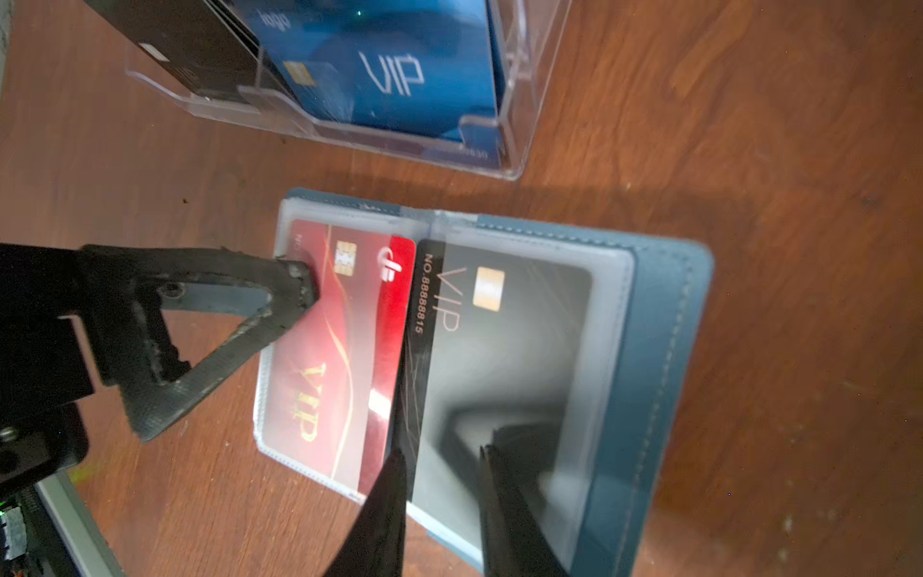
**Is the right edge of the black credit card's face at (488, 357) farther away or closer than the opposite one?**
Closer

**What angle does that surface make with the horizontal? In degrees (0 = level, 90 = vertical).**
4°

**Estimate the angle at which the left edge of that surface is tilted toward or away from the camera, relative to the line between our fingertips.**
28° away from the camera

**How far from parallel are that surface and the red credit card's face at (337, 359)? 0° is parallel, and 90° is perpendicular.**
7°

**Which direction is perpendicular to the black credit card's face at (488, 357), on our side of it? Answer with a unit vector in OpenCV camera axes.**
(-0.41, 0.03, -0.91)

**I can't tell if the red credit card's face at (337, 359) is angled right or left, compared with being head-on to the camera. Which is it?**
Left

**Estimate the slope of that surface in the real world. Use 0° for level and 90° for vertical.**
4°

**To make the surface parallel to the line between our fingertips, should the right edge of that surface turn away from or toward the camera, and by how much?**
Turn it 21° away from the camera

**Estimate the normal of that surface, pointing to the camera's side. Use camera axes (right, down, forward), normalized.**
(-0.29, 0.03, -0.96)

